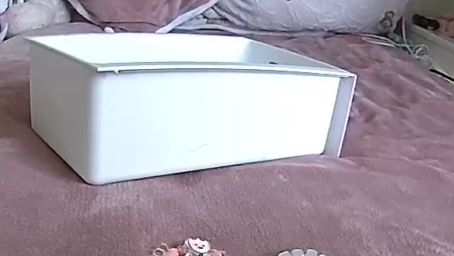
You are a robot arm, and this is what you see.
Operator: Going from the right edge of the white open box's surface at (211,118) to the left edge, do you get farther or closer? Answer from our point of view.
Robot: Closer.
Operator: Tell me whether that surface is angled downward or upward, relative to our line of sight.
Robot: Down.
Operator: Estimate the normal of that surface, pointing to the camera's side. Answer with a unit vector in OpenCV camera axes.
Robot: x=0.60, y=0.40, z=-0.69
